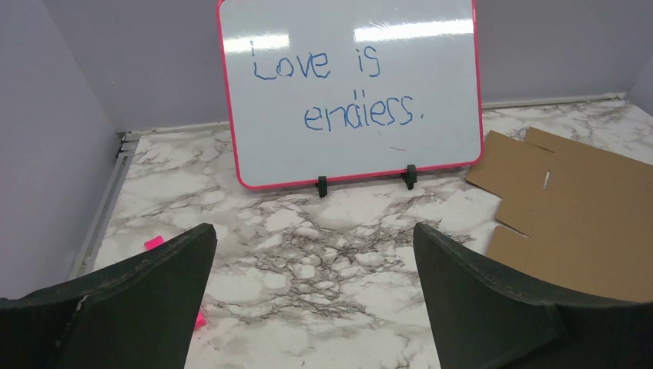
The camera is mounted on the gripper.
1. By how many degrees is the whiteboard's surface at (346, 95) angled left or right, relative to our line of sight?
right by 10 deg
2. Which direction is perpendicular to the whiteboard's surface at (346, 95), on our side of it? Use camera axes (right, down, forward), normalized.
[0.12, 0.09, -0.99]
